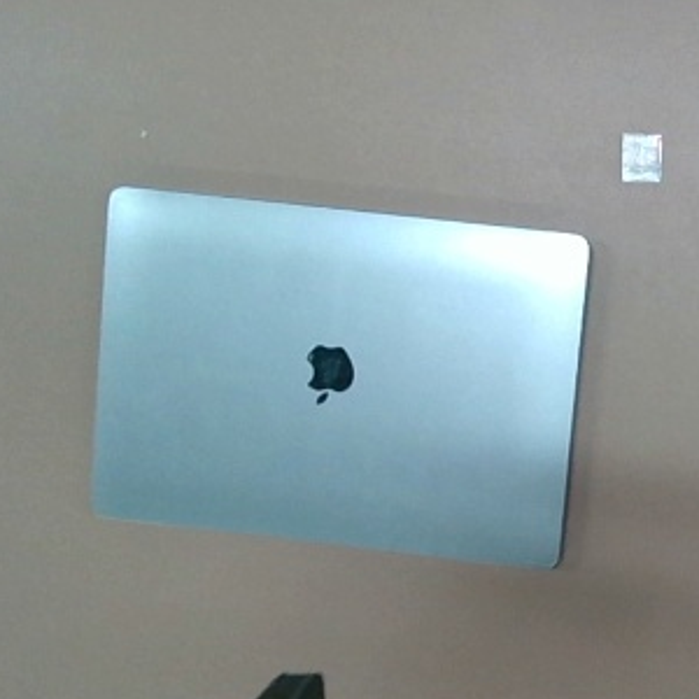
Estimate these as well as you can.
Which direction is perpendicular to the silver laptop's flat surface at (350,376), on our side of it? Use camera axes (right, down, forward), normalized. [-0.35, 0.08, -0.94]
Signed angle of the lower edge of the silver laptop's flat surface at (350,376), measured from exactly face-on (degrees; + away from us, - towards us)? 6
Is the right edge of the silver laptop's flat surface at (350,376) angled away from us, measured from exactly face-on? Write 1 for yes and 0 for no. 0
